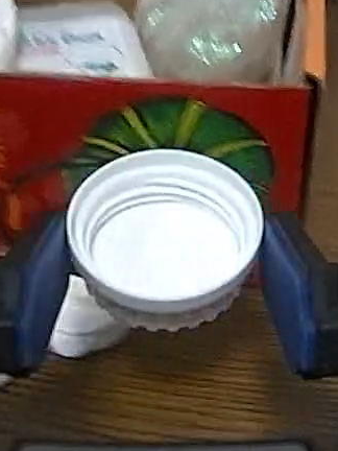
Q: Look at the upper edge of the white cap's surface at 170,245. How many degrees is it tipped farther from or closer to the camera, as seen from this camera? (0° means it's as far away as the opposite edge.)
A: farther by 36 deg
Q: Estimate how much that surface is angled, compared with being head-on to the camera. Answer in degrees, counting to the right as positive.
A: 2
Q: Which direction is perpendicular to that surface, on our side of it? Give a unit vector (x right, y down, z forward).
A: [0.02, -0.61, -0.79]
